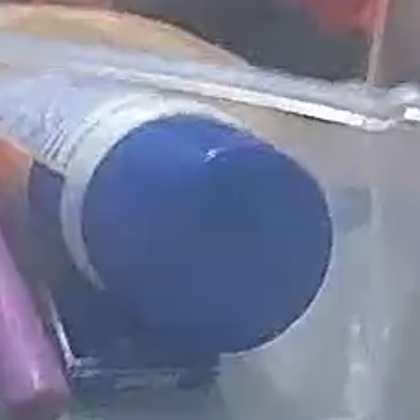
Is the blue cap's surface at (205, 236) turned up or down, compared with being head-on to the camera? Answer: down
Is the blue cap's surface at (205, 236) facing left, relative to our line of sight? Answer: yes
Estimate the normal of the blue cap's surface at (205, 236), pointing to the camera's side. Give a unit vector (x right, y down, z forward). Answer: x=-0.16, y=0.50, z=-0.85
